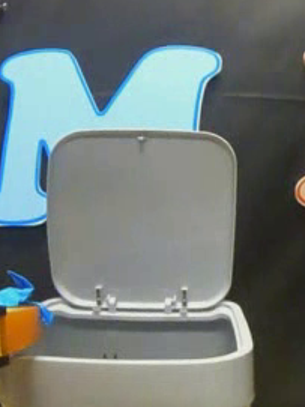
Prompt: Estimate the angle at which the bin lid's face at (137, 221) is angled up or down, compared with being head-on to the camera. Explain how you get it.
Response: Normal (right, down, forward): (-0.07, 0.12, -0.99)
Result: Down by 9°

